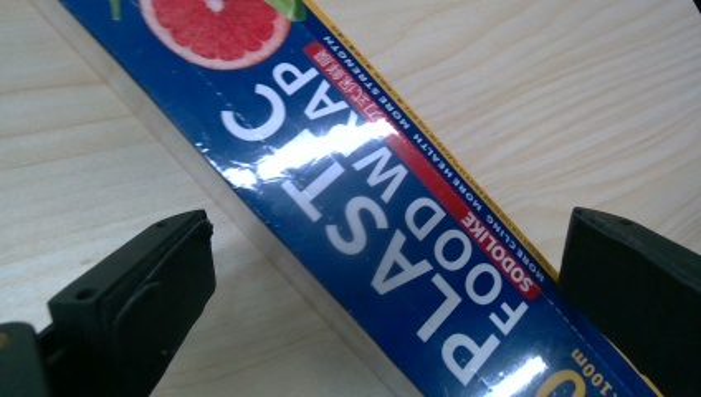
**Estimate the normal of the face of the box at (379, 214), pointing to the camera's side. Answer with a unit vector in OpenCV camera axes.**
[0.24, -0.20, -0.95]

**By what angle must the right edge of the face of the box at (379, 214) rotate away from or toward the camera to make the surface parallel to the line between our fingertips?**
Turn it 14 degrees toward the camera

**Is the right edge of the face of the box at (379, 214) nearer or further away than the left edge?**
Further away

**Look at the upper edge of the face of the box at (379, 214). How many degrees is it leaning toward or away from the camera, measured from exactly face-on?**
10 degrees away

